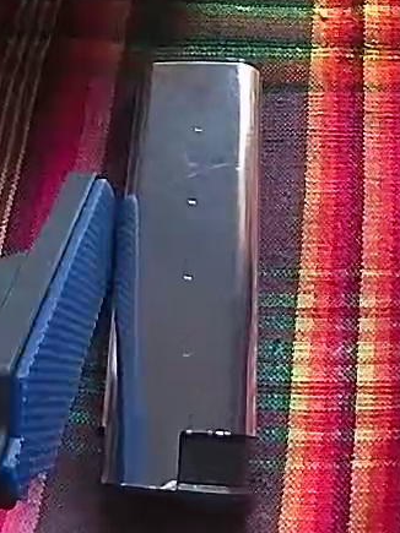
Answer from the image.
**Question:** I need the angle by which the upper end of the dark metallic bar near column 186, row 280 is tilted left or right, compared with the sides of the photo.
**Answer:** Right by 4°

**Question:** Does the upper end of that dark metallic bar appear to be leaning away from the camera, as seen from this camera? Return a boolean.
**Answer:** True

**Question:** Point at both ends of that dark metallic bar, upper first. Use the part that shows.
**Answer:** column 202, row 57 and column 173, row 501

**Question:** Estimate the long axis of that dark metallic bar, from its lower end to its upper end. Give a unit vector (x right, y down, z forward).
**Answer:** [0.06, -0.93, 0.37]

